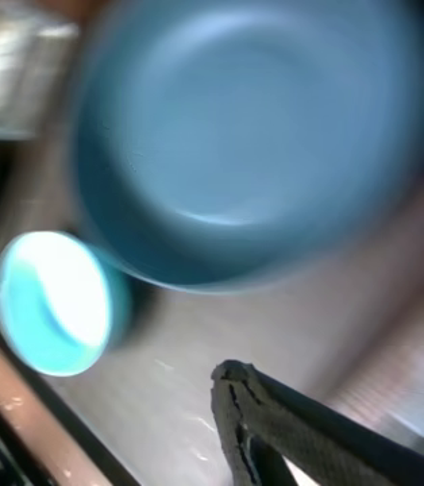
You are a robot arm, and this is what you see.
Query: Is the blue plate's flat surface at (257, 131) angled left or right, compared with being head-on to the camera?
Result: left
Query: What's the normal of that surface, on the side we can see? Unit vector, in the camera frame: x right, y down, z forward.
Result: [-0.42, 0.05, -0.91]
